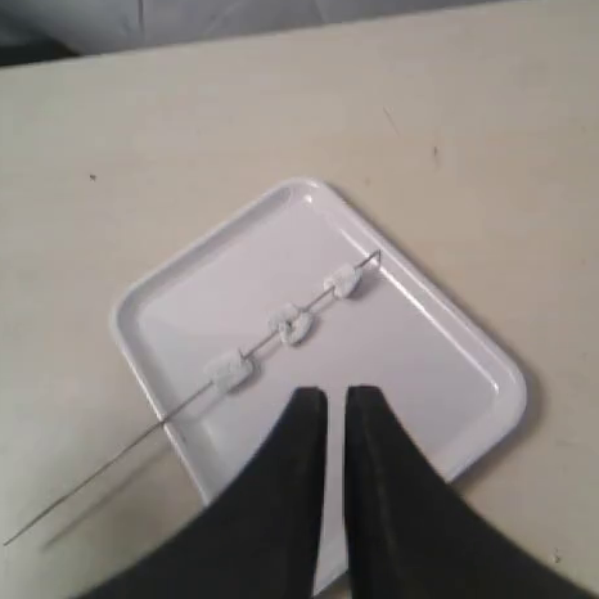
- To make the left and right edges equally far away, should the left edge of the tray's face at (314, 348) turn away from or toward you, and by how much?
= Turn it toward me by 18 degrees
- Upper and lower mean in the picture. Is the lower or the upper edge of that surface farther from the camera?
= Upper
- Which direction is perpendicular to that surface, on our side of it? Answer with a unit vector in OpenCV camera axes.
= x=-0.30, y=-0.50, z=-0.81
